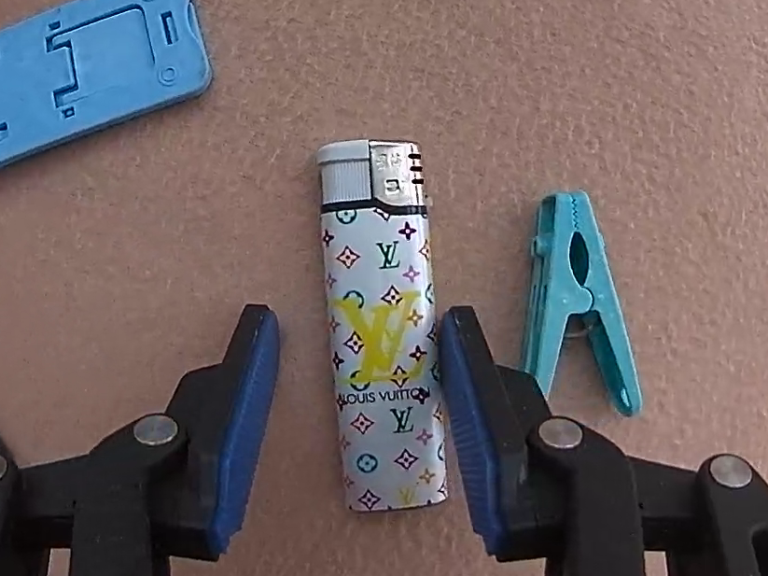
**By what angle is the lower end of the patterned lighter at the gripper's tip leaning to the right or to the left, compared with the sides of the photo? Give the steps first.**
Ends: lower (400, 509); upper (362, 140)
Result: right by 6°

